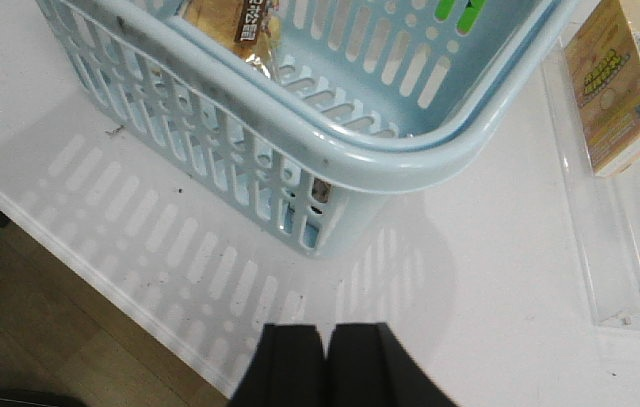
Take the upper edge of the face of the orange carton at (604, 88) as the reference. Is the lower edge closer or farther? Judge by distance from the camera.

Closer

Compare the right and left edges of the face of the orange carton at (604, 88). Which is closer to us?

The right edge

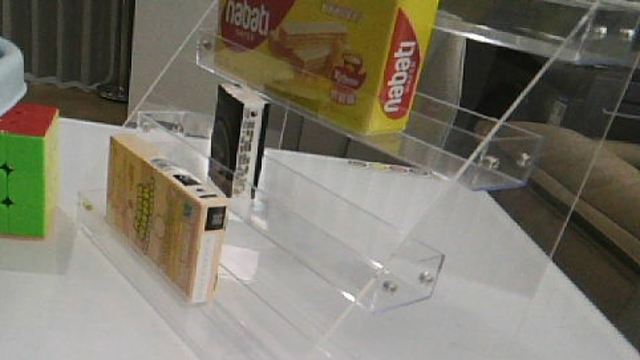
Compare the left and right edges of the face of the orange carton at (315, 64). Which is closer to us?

The right edge

